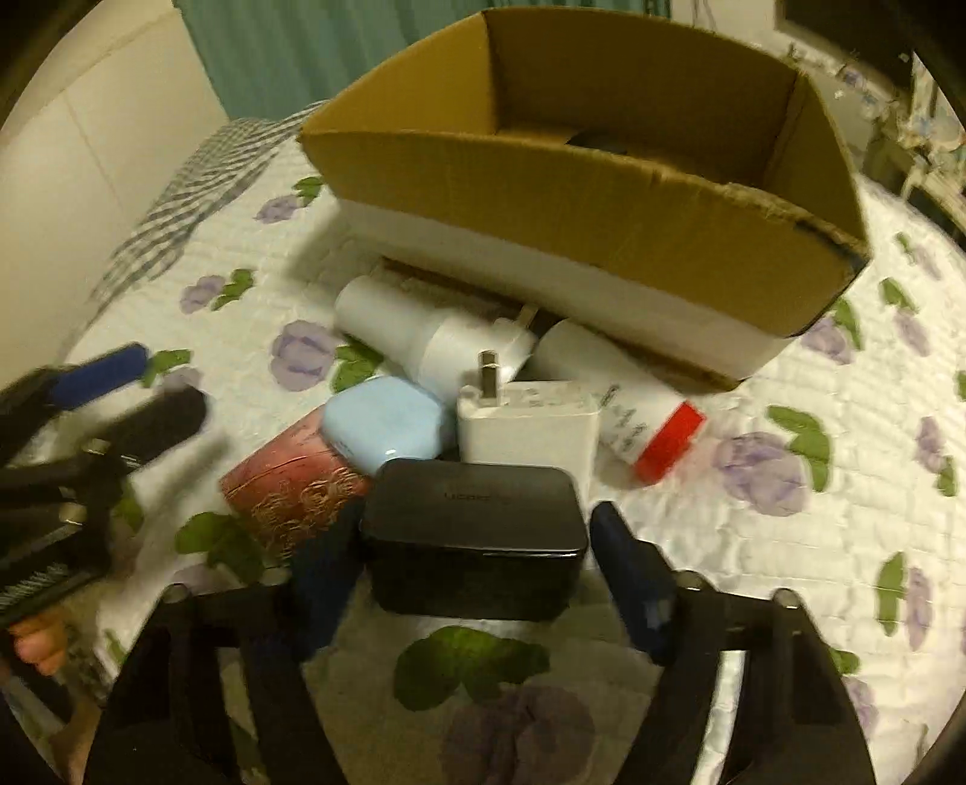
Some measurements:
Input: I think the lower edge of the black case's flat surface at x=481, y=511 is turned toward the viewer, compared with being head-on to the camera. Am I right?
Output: Yes.
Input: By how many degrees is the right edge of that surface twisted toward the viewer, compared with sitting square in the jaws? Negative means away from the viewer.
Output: -2
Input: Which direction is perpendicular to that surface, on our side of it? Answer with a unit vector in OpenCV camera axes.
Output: x=0.04, y=-0.87, z=-0.49
